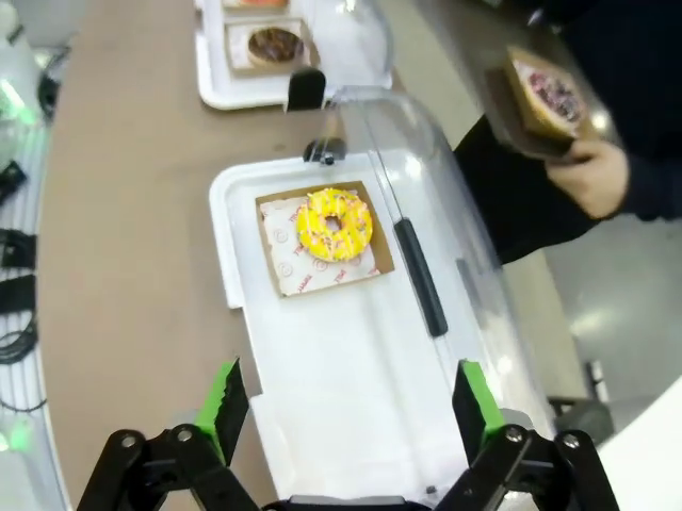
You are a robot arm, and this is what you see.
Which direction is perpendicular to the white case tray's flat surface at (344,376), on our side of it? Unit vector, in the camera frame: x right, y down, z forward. (0.24, -0.36, -0.90)
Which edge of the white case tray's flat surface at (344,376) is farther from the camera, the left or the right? right
